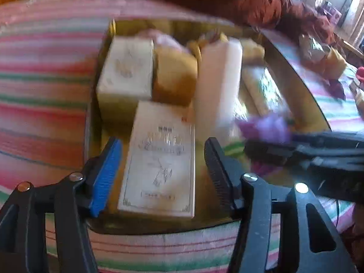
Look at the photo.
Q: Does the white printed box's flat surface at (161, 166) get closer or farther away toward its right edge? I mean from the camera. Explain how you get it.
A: Normal (right, down, forward): (0.23, -0.49, -0.84)
Result: Farther away
